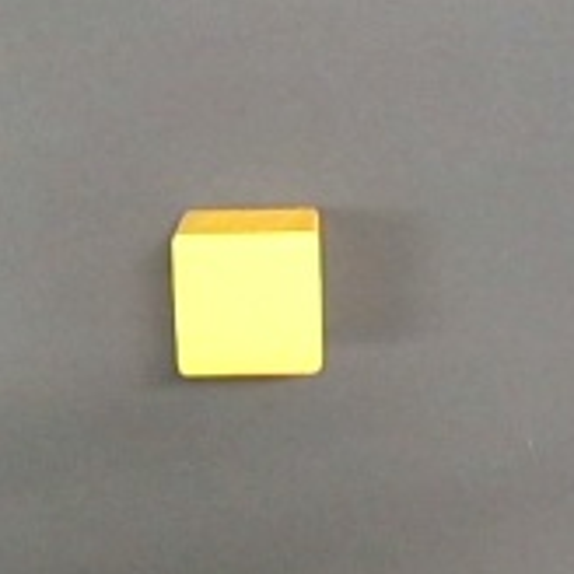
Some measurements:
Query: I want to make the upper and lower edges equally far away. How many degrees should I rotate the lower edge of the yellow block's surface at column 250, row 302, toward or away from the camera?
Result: Turn it 13° toward the camera.
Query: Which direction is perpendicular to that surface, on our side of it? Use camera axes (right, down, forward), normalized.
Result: [0.02, 0.21, -0.98]
